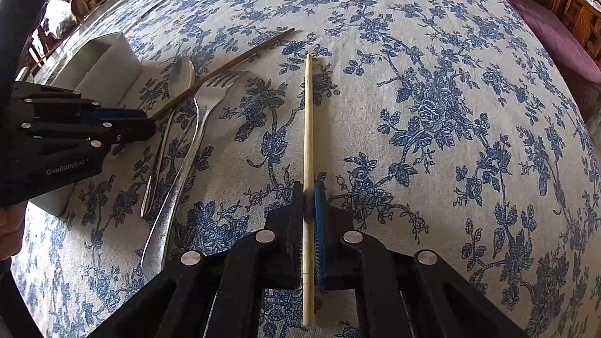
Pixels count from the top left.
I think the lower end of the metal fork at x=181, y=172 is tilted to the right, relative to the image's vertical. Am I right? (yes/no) no
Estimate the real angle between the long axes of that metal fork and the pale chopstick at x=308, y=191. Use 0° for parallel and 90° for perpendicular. 9°
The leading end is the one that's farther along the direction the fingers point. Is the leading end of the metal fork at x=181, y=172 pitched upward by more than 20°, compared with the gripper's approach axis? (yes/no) yes
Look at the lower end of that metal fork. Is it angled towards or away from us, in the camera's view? towards us
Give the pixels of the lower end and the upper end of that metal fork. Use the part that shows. x=152, y=281 and x=227, y=67
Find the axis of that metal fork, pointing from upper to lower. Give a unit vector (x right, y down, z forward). [-0.16, 0.91, -0.38]
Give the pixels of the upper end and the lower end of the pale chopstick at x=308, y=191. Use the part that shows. x=308, y=54 and x=308, y=325
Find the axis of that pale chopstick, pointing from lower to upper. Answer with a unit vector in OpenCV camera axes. [0.02, -0.90, 0.43]
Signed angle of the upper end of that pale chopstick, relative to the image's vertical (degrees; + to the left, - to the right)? 0
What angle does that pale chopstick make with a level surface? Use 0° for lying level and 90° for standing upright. 1°
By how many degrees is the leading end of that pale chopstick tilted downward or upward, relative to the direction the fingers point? upward by 41°
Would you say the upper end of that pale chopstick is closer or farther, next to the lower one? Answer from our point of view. farther
